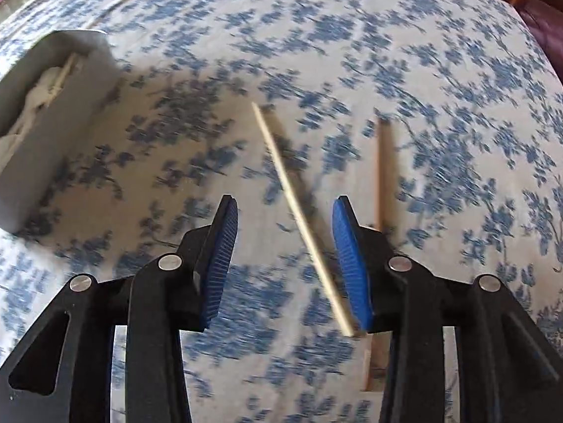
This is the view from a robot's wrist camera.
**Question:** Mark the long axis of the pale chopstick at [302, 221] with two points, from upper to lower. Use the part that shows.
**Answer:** [254, 102] and [351, 337]

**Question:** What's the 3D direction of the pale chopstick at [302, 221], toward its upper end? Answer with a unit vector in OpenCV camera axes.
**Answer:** [-0.32, -0.86, 0.39]

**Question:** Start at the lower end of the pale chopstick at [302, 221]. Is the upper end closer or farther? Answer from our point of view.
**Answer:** Farther.

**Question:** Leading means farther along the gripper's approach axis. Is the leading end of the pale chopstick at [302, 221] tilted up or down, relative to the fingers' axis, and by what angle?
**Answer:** 35° up.

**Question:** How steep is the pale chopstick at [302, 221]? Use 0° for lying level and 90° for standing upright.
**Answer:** 0°.

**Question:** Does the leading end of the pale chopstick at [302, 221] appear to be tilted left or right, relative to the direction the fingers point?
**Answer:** Left.

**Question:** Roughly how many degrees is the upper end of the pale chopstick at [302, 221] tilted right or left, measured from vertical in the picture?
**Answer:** 22° left.

